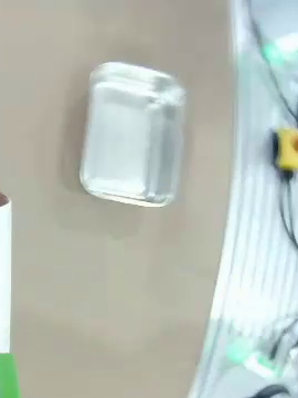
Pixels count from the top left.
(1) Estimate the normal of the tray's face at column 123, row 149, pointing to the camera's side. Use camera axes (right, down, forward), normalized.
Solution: (0.34, -0.07, -0.94)
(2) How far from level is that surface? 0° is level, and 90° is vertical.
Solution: 1 deg.
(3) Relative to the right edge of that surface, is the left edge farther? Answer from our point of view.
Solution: No.
